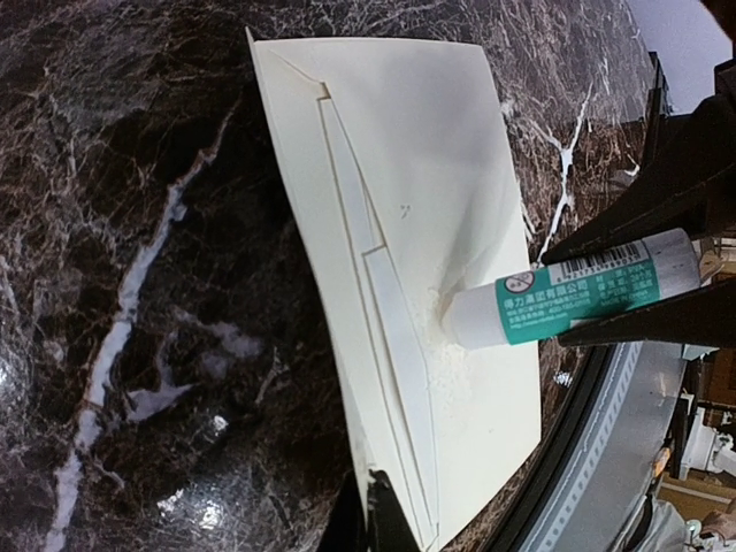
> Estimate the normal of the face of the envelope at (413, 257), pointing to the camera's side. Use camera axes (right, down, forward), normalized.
x=0.60, y=0.03, z=-0.80
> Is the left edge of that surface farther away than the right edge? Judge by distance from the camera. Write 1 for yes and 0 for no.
0
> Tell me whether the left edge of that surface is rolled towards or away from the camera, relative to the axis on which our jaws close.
Towards the camera.
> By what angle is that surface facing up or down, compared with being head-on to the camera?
0 degrees.
